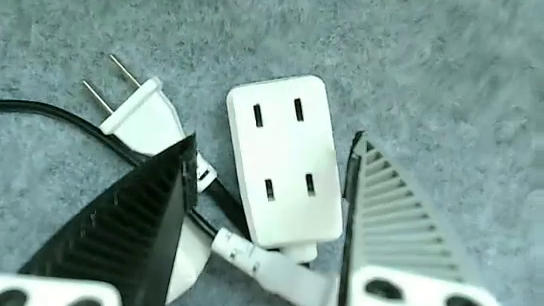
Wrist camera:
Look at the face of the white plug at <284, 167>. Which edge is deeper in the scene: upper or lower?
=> lower
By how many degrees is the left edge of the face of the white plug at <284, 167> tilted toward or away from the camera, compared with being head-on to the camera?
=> 2° toward
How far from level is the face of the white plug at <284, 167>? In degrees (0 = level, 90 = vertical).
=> 2°
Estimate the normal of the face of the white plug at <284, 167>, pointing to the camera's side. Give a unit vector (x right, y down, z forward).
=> x=0.01, y=0.13, z=-0.99
